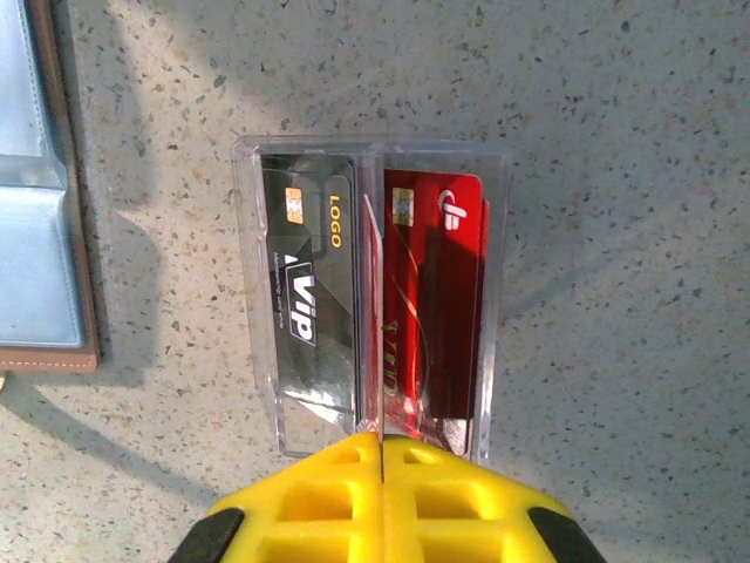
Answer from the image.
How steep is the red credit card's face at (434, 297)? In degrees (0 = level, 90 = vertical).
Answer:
28°
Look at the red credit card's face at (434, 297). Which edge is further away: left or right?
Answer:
left
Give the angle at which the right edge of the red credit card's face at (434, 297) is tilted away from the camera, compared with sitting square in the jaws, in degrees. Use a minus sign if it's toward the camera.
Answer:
-26
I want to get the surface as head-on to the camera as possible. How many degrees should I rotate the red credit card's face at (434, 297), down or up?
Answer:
turn it 16° up
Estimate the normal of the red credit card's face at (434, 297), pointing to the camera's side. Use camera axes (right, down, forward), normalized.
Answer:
(-0.44, 0.24, -0.86)
